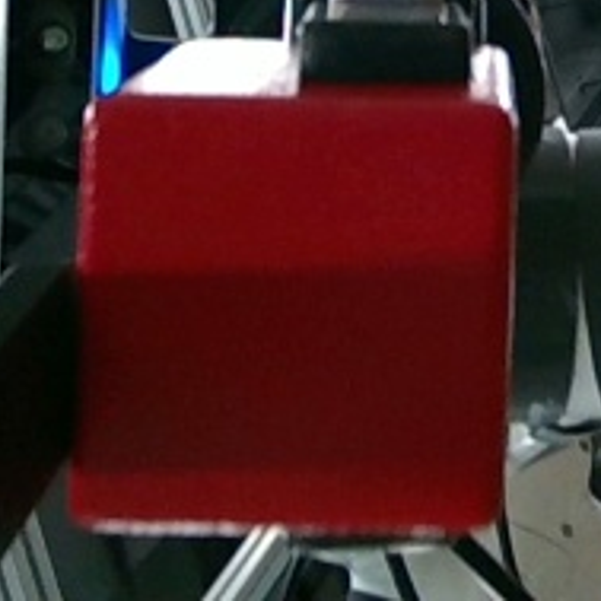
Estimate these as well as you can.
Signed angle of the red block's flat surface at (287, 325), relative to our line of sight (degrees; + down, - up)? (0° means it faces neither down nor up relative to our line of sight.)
15
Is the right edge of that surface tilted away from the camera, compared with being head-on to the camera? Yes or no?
no
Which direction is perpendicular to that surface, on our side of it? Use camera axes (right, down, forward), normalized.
(-0.24, 0.24, -0.94)
